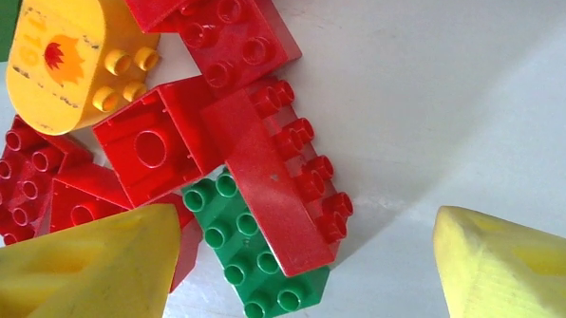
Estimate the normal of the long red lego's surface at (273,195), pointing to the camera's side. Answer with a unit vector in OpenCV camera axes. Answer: [-0.30, 0.31, -0.90]
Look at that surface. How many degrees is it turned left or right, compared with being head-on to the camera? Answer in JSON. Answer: {"direction": "left", "degrees": 20}
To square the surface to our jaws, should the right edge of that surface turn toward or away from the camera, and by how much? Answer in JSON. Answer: {"turn": "away", "degrees": 14}
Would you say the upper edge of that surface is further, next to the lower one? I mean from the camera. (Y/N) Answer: N
